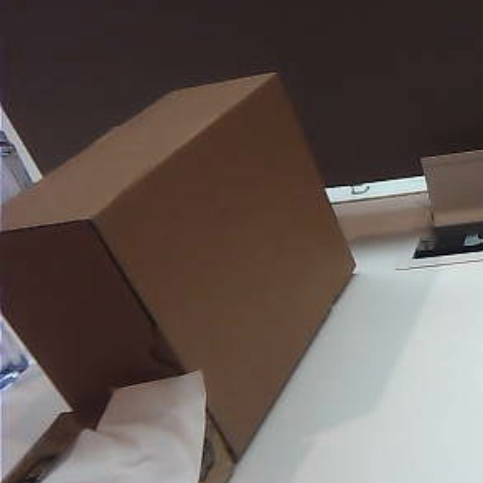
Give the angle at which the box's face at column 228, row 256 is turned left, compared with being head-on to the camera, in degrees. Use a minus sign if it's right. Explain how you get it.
Normal (right, down, forward): [0.83, -0.14, -0.54]
Result: -56
